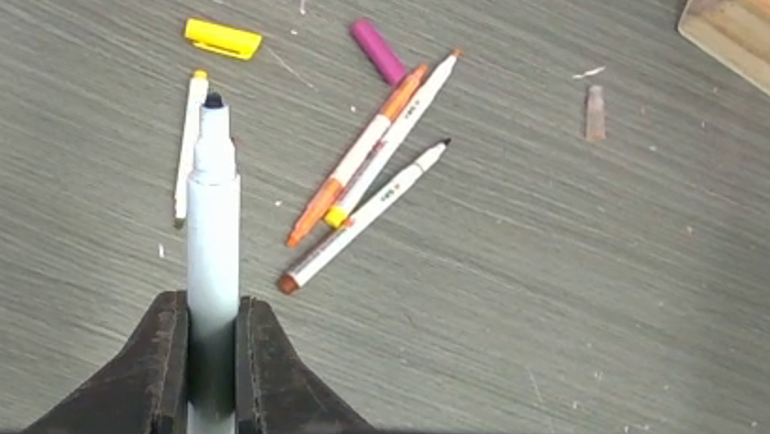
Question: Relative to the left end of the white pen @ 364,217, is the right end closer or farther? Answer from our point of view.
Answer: farther

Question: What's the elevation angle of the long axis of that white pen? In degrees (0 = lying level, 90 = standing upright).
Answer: 0°

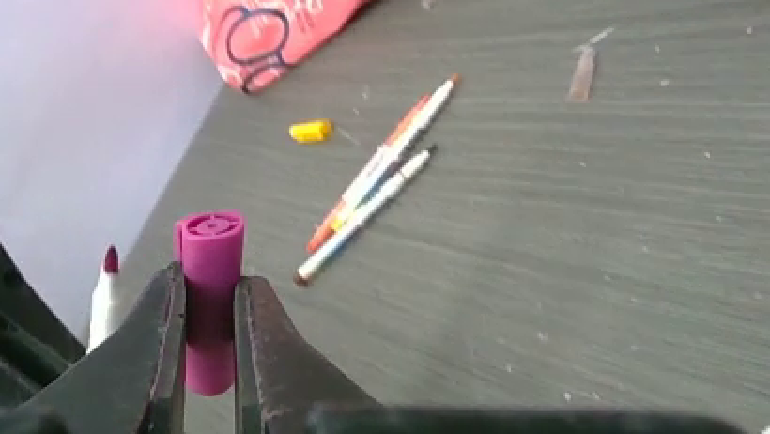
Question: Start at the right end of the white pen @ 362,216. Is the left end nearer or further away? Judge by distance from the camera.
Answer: further away

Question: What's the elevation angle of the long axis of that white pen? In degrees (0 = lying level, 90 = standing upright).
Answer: 1°

